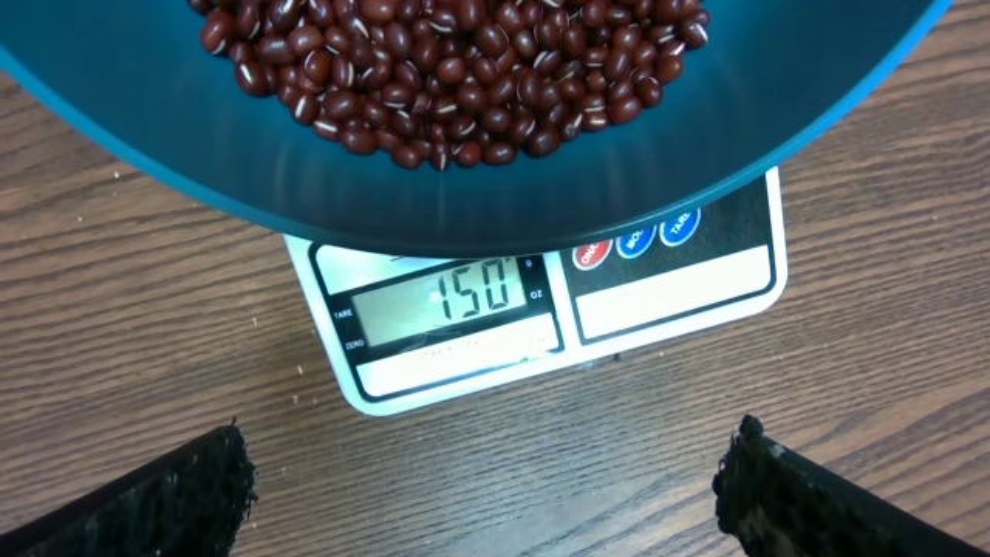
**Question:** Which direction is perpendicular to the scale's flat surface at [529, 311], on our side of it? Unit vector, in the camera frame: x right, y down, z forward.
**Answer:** (0.08, 0.24, -0.97)

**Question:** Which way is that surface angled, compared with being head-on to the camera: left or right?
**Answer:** Right.

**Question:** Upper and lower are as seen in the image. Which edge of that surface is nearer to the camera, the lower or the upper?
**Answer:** The upper edge.

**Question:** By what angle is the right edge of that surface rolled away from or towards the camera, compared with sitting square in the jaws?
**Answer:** Away from the camera by 5°.

